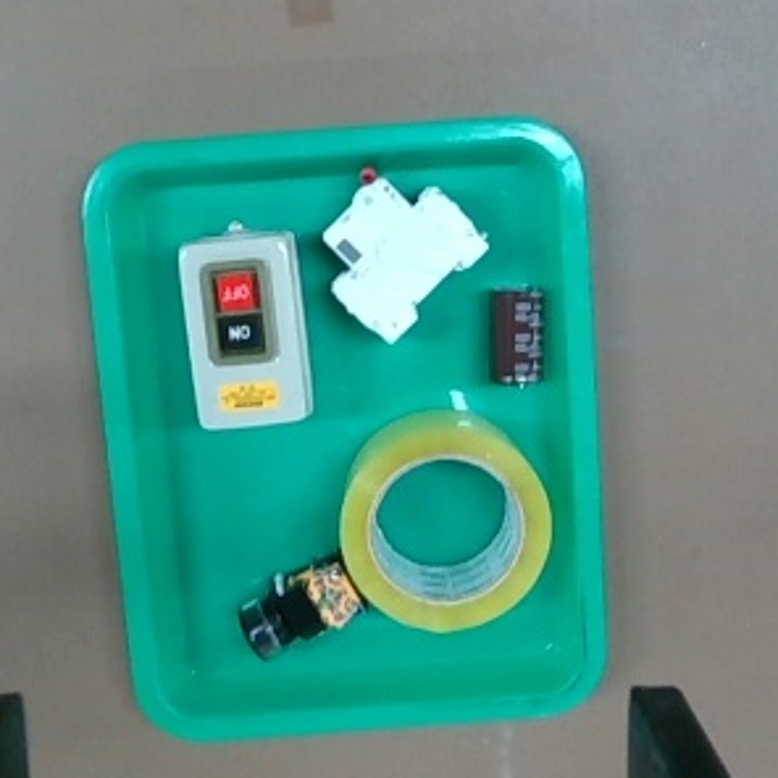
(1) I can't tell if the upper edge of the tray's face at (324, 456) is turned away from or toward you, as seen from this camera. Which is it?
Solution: Toward
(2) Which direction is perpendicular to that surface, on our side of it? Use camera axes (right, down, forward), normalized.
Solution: [0.02, 0.19, -0.98]
